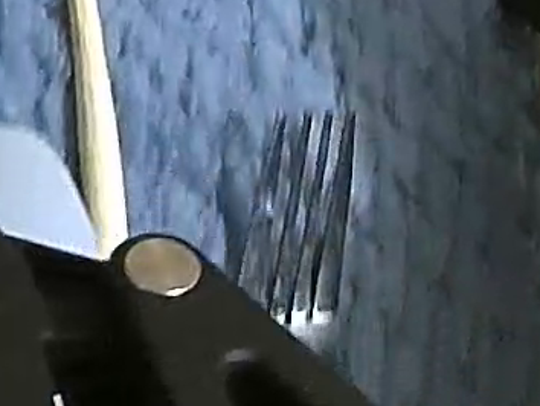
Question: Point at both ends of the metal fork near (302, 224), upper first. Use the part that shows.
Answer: (310, 112) and (287, 336)

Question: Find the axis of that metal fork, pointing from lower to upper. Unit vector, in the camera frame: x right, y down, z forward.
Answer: (0.04, -0.95, 0.31)

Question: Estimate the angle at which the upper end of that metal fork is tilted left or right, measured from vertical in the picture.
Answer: Right by 6 deg

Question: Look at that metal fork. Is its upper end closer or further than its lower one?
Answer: Further

